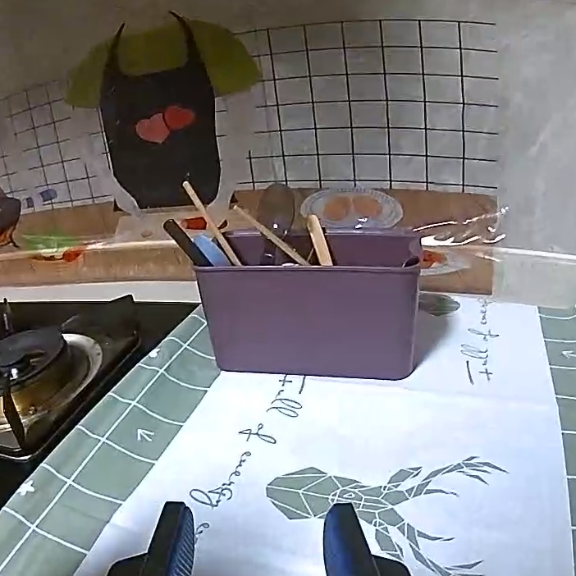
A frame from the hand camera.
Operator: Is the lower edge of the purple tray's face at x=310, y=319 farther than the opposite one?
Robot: yes
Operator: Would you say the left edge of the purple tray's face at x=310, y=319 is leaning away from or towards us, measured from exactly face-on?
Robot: away
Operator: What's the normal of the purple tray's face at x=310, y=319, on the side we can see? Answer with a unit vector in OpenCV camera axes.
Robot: (-0.22, 0.42, -0.88)
